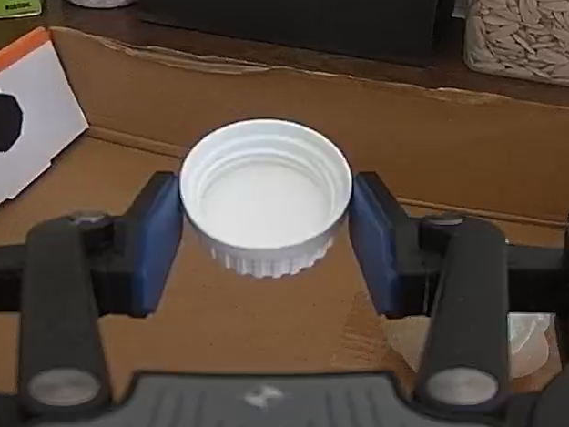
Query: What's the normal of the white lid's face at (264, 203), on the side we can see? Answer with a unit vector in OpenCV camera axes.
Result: (-0.02, -0.61, -0.79)
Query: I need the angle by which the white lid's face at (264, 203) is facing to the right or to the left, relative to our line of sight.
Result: to the left by 3°
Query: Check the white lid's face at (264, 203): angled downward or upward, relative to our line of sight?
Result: upward
